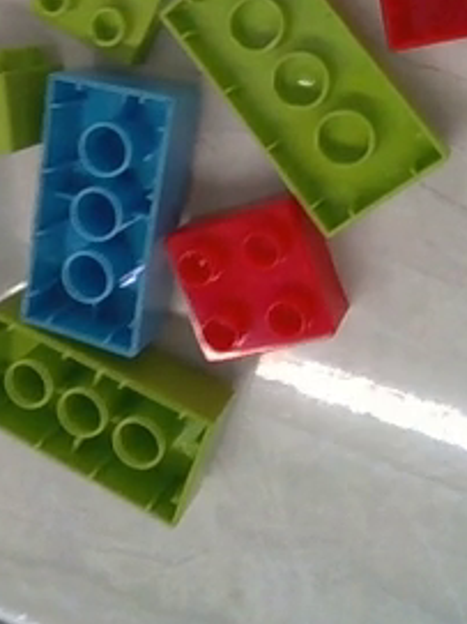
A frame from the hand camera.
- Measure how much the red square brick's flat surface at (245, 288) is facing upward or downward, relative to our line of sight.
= Down by 20 deg.
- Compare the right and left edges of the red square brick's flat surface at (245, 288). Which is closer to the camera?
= Right.
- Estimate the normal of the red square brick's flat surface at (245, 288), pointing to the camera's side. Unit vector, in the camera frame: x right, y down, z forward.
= [-0.25, 0.36, -0.90]
